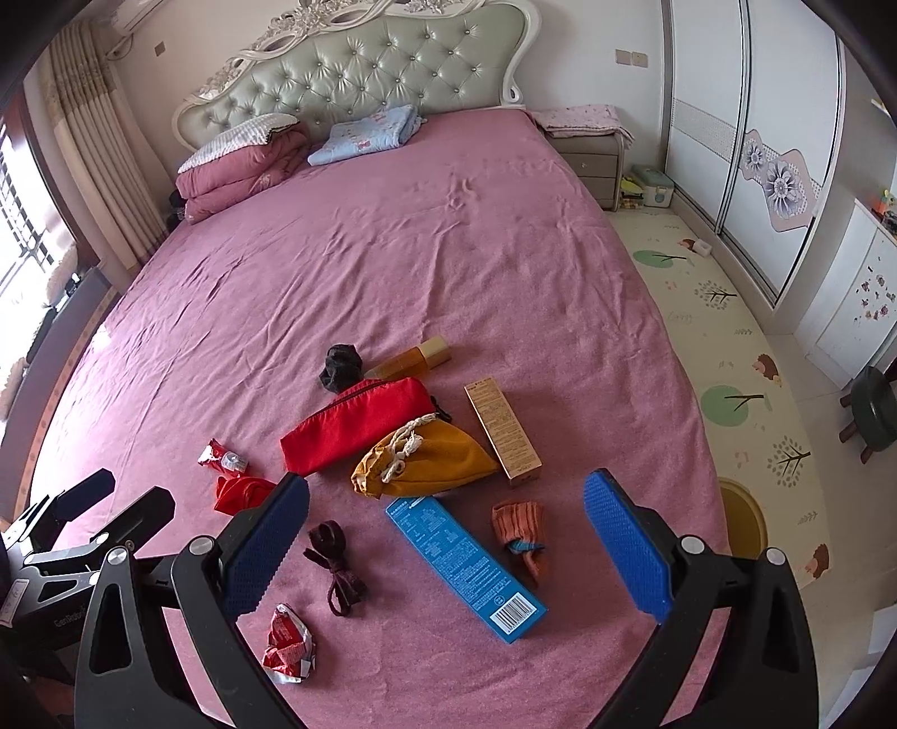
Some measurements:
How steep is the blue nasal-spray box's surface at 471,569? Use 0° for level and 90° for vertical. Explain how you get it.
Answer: Normal (right, down, forward): x=-0.19, y=-0.64, z=-0.75
Up: x=-0.17, y=-0.61, z=-0.78
Result: 3 degrees
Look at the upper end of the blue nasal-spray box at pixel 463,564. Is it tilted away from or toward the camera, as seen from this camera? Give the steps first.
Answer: Ends: upper 401,494; lower 529,629
Axis, lower to upper (right, down, forward): x=-0.64, y=-0.50, z=0.59
Result: away from the camera
